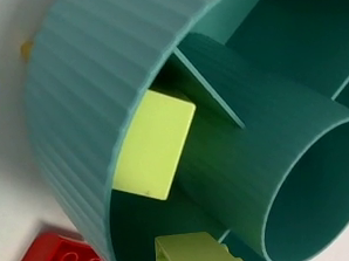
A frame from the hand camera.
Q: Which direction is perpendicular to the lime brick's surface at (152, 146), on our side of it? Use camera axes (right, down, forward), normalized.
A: x=0.33, y=0.20, z=-0.92
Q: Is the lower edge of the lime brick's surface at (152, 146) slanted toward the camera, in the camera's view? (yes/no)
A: no
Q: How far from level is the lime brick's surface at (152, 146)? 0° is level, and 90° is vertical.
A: 20 degrees
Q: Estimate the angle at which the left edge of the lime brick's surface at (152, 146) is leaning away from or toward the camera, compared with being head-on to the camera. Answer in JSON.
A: {"direction": "toward", "degrees": 17}
